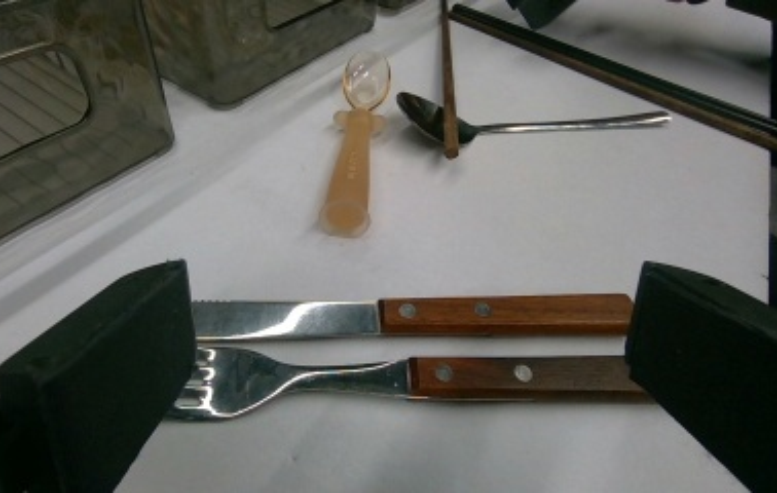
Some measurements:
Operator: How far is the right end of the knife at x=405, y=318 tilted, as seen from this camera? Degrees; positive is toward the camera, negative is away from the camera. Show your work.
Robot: Ends: right x=633, y=312; left x=191, y=324
Axis, left to right (right, down, forward): x=0.99, y=-0.02, z=0.10
Result: -10
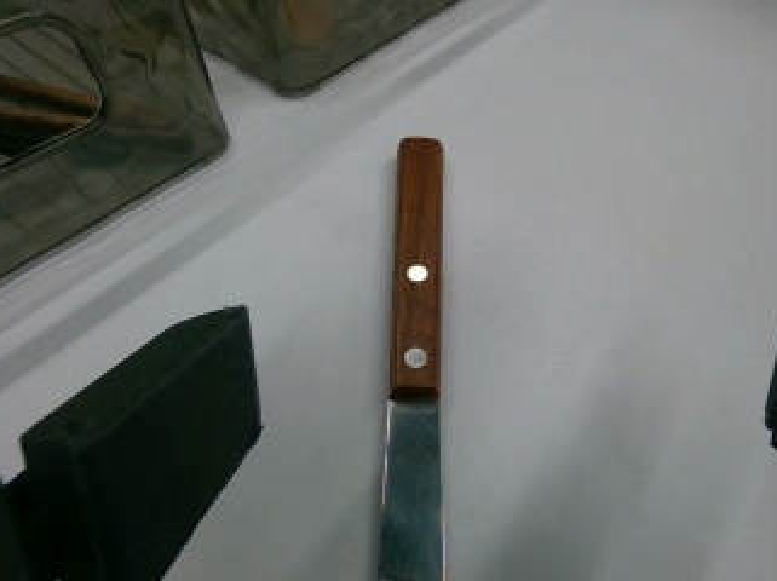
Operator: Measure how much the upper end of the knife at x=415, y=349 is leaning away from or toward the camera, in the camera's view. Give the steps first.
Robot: Ends: upper x=420, y=138; lower x=409, y=580
Axis, lower to upper (right, down, forward): x=0.05, y=-0.87, z=0.50
Result: 28 degrees away
